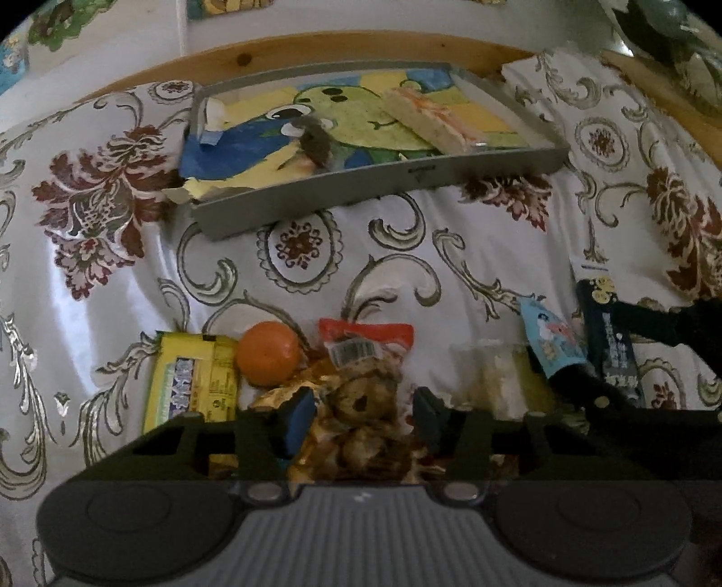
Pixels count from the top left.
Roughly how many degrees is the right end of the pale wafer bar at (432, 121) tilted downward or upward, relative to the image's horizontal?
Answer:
down by 31°
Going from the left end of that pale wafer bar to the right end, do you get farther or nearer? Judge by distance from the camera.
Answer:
nearer
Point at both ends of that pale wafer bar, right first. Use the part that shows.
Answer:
(481, 153) and (381, 93)
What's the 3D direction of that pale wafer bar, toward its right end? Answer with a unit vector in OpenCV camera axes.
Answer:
(0.53, 0.70, -0.48)
